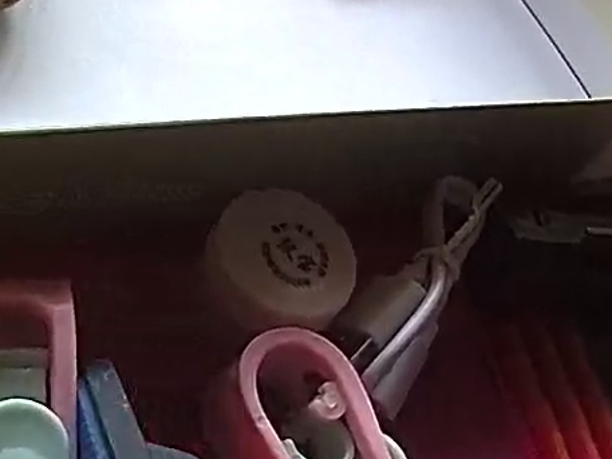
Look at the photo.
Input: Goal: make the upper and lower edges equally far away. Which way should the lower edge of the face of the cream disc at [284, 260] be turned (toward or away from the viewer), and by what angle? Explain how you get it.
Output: Normal (right, down, forward): [0.43, -0.51, -0.74]
Result: Turn it 32° away from the viewer
